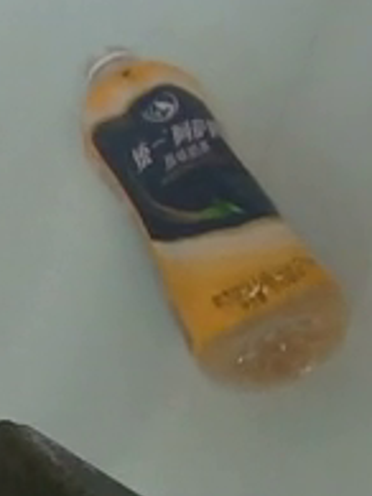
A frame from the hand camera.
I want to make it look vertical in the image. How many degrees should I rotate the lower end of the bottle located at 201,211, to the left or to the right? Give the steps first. Ends: lower 293,377; upper 111,50
Result: turn it left by 29 degrees
